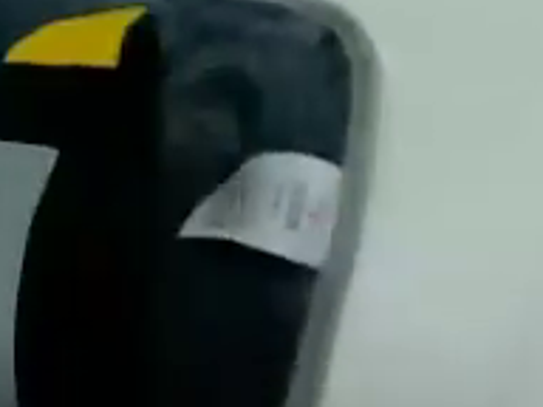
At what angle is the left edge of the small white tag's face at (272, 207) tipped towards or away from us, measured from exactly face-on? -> 1° towards us
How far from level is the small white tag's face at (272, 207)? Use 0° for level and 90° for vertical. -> 5°
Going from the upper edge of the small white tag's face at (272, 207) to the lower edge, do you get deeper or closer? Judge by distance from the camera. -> Closer
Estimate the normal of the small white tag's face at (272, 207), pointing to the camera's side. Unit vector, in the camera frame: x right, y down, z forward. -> x=0.01, y=-0.26, z=-0.97
